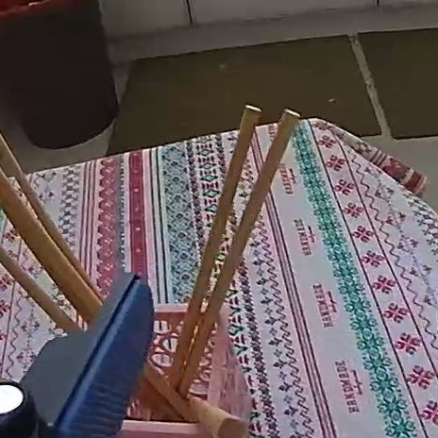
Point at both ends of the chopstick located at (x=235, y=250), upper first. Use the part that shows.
(x=293, y=111) and (x=179, y=389)

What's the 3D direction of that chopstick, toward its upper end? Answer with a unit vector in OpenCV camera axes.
x=0.34, y=-0.87, z=-0.36

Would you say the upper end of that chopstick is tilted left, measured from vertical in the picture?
no

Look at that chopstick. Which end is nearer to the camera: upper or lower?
upper

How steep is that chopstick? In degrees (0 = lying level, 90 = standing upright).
53°

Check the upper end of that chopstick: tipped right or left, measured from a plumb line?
right

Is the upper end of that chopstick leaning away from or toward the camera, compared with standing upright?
away

